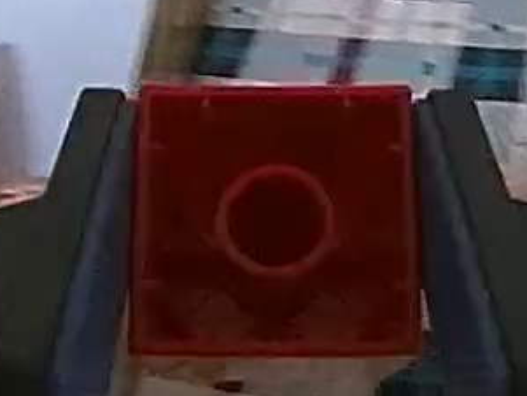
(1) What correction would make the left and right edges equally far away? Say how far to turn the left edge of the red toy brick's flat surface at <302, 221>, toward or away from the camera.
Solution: turn it away from the camera by 3 degrees
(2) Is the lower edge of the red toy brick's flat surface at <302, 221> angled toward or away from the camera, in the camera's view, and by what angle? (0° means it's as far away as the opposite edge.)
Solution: toward by 5 degrees
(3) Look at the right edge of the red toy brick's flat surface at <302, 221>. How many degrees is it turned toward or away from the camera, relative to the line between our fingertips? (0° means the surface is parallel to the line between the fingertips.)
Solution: away by 1 degree
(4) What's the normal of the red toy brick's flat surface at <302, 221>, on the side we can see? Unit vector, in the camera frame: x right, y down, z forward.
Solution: x=0.02, y=-0.12, z=-0.99
